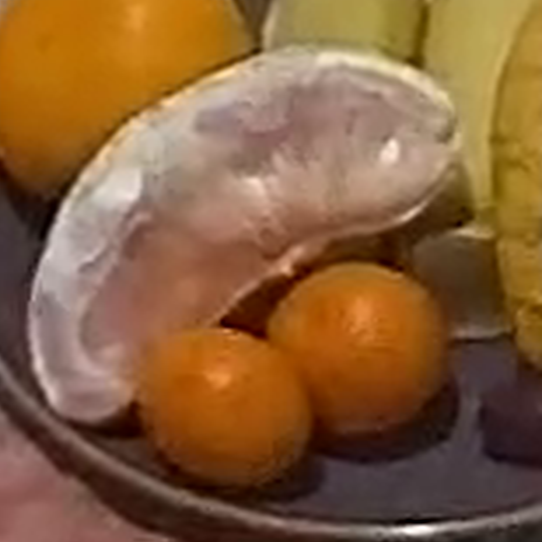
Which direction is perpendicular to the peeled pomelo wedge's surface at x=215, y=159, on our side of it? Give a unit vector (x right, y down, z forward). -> x=-0.12, y=-0.18, z=-0.98
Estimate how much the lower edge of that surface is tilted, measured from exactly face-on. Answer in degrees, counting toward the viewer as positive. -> 14
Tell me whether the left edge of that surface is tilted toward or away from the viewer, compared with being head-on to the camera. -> Away.
